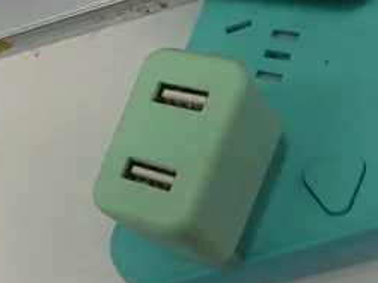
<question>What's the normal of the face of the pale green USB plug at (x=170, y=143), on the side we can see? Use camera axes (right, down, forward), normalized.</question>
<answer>(-0.22, -0.27, -0.94)</answer>
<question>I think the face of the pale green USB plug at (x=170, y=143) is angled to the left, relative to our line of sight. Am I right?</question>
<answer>yes</answer>
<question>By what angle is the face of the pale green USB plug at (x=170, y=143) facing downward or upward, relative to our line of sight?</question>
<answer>upward by 16°</answer>
